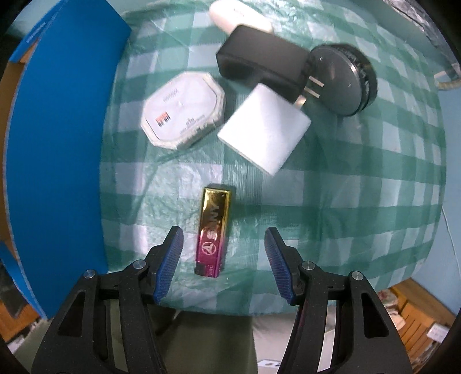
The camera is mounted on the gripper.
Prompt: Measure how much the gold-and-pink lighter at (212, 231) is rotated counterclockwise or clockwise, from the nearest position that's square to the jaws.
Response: Clockwise by 6°

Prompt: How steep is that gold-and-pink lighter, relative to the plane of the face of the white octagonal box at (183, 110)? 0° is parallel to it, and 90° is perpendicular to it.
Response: 1°

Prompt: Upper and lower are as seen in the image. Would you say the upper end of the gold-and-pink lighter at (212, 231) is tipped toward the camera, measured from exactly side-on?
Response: Yes

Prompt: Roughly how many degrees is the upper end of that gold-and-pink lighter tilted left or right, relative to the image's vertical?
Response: Right by 5°

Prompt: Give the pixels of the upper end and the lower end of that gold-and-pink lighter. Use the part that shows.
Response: (217, 184) and (208, 277)

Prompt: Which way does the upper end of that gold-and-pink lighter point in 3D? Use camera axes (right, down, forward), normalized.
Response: [0.11, -0.99, -0.08]

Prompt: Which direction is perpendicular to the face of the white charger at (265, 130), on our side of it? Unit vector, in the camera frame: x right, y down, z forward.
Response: [-0.05, 0.09, -0.99]

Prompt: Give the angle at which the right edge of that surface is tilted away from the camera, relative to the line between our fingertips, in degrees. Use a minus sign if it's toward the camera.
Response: -5

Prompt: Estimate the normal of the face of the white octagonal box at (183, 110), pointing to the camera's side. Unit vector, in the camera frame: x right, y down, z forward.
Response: [-0.05, 0.10, -0.99]

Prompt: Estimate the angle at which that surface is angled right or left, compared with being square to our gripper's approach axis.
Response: Left by 5°

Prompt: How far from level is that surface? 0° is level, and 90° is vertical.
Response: 0°

